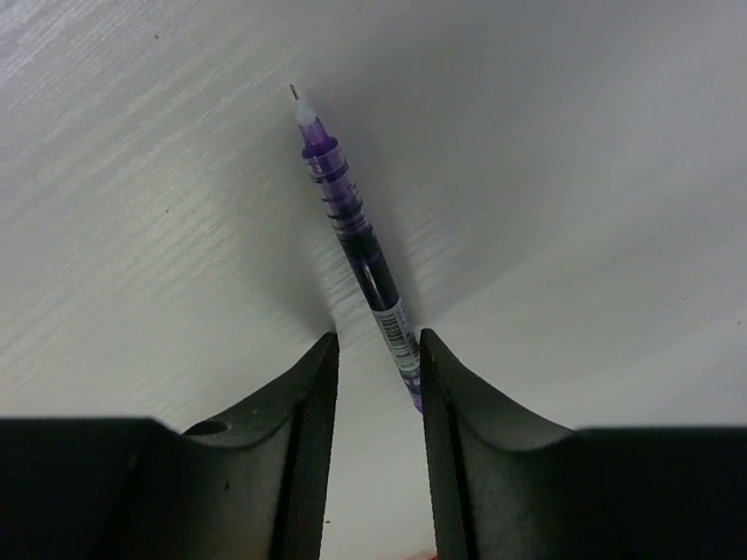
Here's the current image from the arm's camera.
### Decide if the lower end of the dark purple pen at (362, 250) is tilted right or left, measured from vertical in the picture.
right

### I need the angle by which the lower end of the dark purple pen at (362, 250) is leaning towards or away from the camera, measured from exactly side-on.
away by 38 deg

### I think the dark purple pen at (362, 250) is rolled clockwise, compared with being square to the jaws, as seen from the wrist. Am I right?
no

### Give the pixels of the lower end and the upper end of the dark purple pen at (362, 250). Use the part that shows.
(429, 407) and (292, 85)

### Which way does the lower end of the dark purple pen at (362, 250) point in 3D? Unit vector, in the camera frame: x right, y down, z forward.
x=0.32, y=0.74, z=0.60

